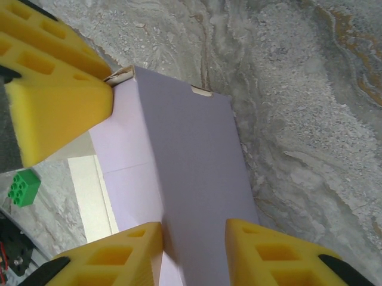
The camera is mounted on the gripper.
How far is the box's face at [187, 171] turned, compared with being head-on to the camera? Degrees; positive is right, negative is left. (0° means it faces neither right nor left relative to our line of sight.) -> 61
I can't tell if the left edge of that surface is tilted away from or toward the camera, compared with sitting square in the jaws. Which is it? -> Toward the camera
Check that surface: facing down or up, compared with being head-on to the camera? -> Up
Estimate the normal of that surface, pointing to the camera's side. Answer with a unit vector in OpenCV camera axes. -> [0.87, -0.21, -0.44]
